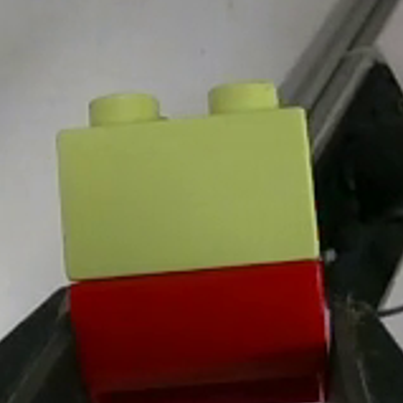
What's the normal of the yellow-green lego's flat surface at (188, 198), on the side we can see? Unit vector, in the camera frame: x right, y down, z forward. [-0.09, -0.04, -0.99]
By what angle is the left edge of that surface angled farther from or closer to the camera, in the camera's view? Farther from the camera by 6 degrees.
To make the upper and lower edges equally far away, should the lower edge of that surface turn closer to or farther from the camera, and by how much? Turn it farther from the camera by 3 degrees.
